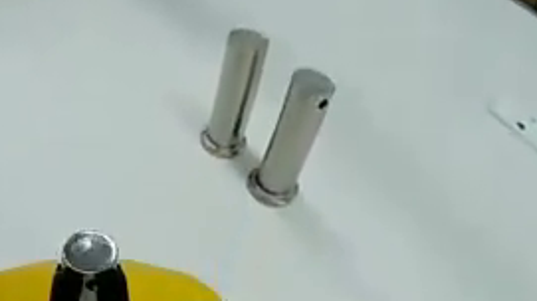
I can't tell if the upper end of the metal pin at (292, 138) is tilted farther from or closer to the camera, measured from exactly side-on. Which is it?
Closer.

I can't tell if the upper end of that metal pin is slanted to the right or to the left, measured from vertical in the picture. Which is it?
Right.

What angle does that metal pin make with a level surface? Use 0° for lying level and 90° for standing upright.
87°.

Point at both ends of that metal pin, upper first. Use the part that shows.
(314, 70) and (265, 204)

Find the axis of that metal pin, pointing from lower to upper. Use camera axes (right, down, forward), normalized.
x=0.26, y=-0.75, z=-0.60

